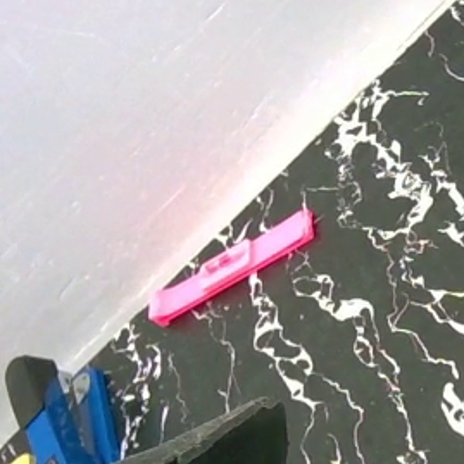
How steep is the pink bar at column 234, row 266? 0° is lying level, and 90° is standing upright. 2 deg.
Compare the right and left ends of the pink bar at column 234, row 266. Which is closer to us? The right end.
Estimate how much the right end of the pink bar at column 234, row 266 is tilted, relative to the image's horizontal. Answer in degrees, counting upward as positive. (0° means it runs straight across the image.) 32
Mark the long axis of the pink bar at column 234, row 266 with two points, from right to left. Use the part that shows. column 314, row 217 and column 149, row 318
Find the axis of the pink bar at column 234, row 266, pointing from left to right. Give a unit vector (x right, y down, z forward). (0.71, -0.49, -0.50)
